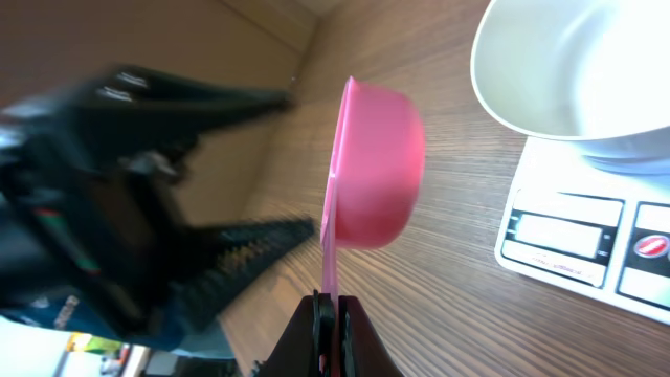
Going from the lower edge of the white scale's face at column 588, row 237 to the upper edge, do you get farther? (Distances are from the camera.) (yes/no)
yes
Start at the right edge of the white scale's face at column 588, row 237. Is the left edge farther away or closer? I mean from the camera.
farther away
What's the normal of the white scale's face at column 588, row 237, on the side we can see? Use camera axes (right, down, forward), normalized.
(-0.83, -0.24, -0.51)
